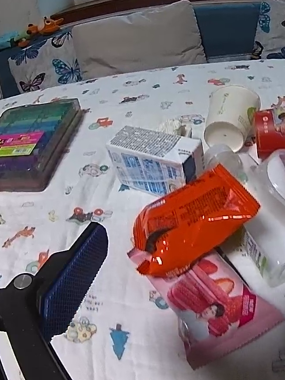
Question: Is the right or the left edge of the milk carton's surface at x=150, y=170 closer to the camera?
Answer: the right edge

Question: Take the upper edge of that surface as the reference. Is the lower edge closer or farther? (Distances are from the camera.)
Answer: farther

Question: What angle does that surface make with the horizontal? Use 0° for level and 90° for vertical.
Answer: 89 degrees

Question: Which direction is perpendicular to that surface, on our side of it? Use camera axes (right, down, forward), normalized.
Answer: [-0.57, 0.65, -0.50]

